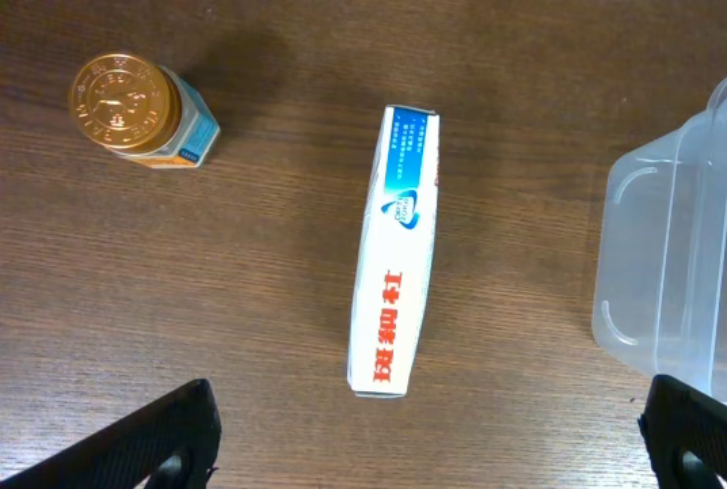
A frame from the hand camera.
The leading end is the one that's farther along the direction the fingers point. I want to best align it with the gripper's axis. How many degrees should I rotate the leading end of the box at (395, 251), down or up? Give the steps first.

Ends: upper (411, 108); lower (379, 397)
Axis, lower to upper (right, down, forward): x=0.11, y=-0.99, z=-0.03
Fingers: x=0.15, y=-0.44, z=0.89
Result: turn it down by 65°

